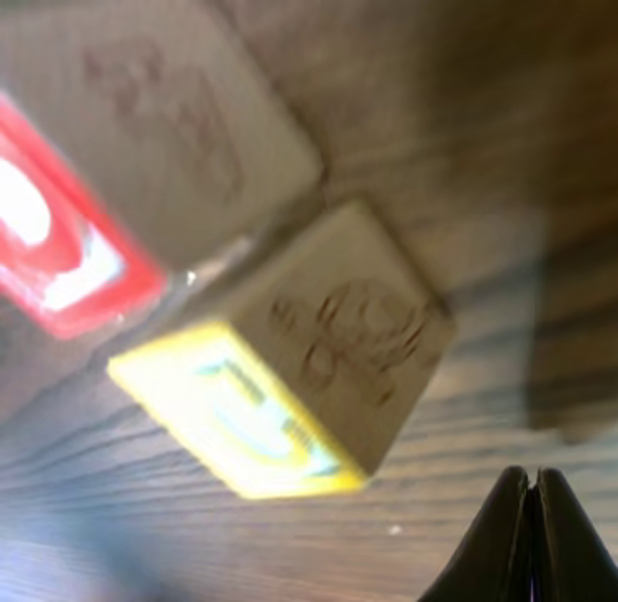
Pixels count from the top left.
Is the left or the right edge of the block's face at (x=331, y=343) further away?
the right edge
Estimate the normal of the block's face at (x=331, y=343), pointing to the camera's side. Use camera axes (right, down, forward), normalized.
(0.49, -0.11, -0.86)
